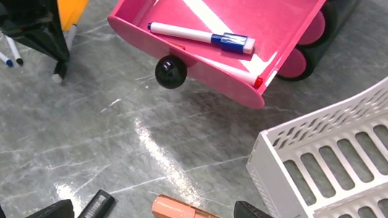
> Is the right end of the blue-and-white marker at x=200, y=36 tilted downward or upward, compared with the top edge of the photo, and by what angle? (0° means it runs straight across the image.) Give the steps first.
Ends: right x=254, y=46; left x=147, y=25
Result: 11° downward.
